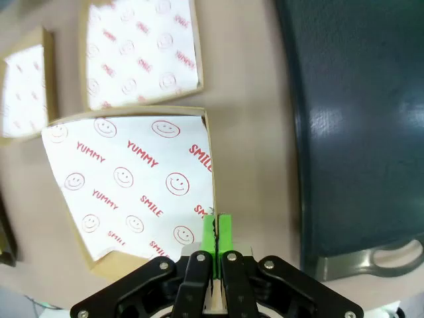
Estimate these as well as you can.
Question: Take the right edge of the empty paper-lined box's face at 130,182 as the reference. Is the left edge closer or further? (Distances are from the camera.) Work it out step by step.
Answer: Normal (right, down, forward): x=-0.12, y=0.37, z=-0.92
Result: Further

